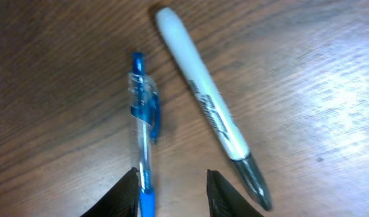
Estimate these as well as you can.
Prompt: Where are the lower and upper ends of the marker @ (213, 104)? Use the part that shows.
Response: (269, 209) and (161, 9)

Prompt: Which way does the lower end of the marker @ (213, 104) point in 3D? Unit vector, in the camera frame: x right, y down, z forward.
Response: x=0.48, y=0.82, z=0.31

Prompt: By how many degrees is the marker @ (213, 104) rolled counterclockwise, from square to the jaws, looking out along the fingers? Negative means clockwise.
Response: 30

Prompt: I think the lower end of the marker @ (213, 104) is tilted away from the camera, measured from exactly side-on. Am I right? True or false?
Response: True.

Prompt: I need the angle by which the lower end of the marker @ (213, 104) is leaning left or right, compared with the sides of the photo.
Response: 28 deg right.

